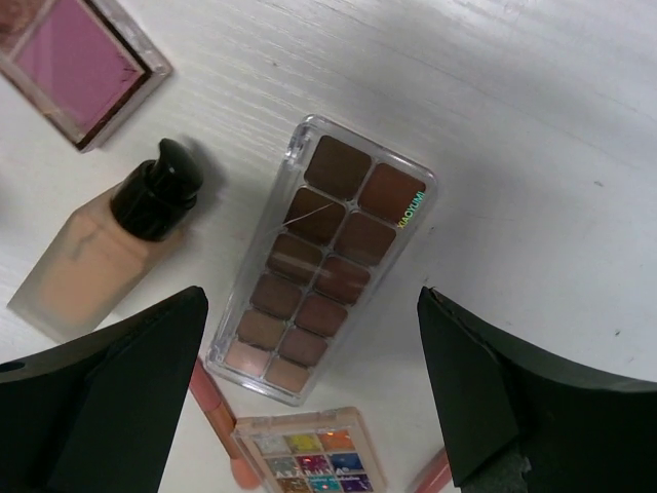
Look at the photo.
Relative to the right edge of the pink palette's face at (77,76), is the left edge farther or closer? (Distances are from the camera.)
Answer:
farther
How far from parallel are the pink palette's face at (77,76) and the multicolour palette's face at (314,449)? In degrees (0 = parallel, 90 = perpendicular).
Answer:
7°
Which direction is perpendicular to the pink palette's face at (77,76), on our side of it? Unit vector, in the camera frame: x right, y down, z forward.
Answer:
x=-0.22, y=0.37, z=-0.90
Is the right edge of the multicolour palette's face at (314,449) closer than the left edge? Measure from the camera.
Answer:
yes
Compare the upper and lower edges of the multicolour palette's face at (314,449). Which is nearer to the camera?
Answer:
upper
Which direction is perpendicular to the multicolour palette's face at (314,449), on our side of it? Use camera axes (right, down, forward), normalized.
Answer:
x=-0.13, y=0.44, z=-0.89
